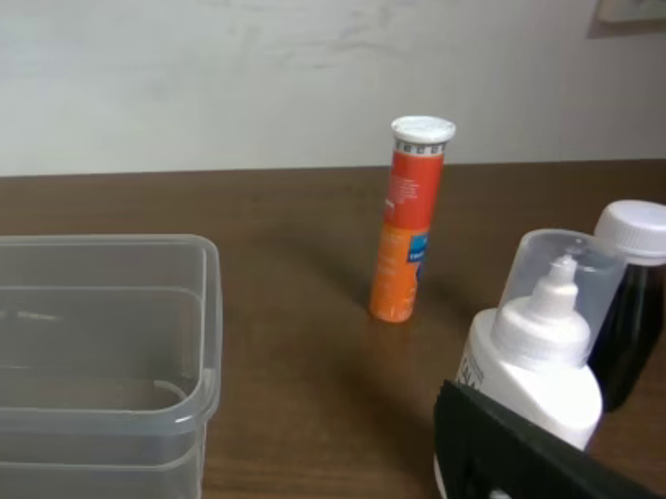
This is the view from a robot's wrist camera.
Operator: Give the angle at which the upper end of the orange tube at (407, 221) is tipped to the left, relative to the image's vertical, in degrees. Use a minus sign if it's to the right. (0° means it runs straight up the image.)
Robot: -11
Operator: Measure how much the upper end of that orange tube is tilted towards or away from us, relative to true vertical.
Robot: towards us by 3 deg
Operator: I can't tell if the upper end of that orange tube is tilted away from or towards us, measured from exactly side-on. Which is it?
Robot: towards us
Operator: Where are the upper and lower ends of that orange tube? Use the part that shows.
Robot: (427, 117) and (386, 321)
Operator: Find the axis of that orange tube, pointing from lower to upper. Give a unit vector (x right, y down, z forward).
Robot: x=0.10, y=-0.83, z=-0.55
